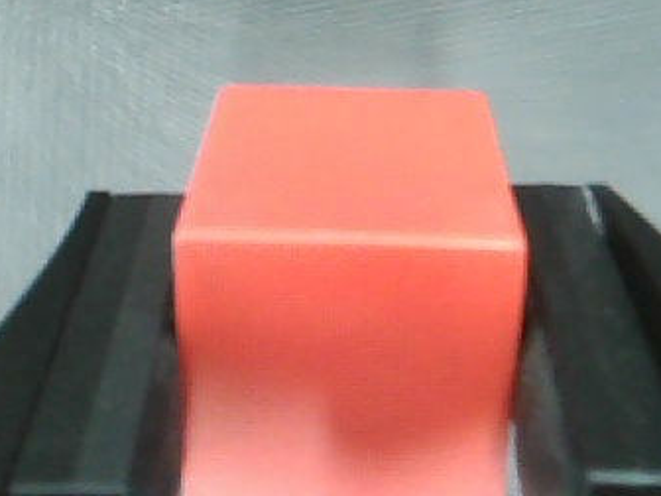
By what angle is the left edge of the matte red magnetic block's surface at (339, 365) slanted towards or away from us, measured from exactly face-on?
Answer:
away from us by 1°
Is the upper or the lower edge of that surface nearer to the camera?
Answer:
the upper edge
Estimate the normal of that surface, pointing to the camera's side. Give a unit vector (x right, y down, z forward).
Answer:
x=-0.03, y=0.57, z=-0.82
